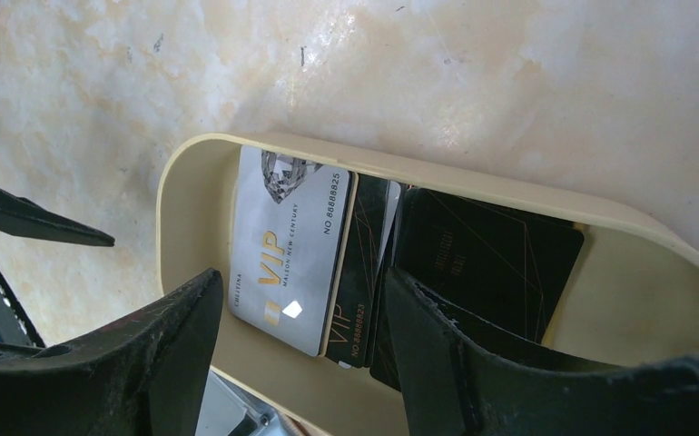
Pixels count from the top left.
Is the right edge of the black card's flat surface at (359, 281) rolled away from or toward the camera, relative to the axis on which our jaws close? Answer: Toward
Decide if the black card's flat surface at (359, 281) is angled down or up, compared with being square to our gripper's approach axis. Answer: Up
